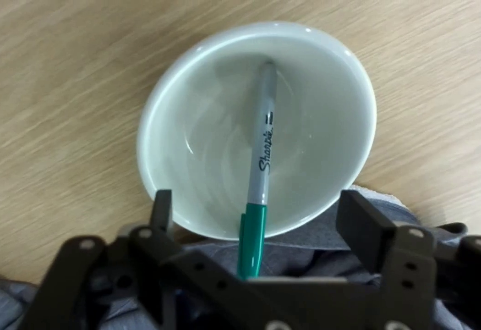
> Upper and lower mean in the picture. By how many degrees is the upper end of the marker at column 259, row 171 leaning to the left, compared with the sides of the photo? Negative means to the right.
-6
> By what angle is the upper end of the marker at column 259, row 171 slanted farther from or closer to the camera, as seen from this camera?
2 deg farther
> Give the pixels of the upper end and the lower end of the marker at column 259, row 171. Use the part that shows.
column 271, row 63 and column 247, row 279
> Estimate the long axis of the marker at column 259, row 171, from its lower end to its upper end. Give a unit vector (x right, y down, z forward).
x=0.11, y=-0.99, z=0.04
